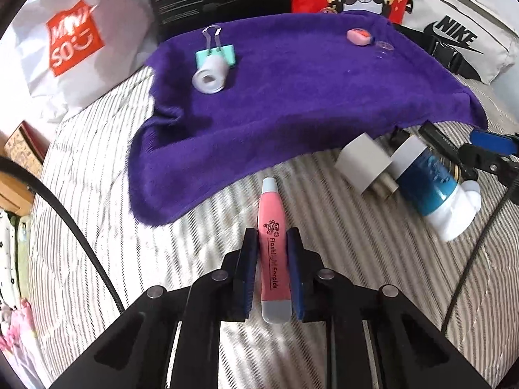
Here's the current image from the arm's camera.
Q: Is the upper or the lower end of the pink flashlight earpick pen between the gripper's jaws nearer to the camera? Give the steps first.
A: Ends: lower (x=278, y=324); upper (x=269, y=177)
Axis, upper to lower (right, down, forward): (0.02, 0.86, -0.50)
Result: The lower end
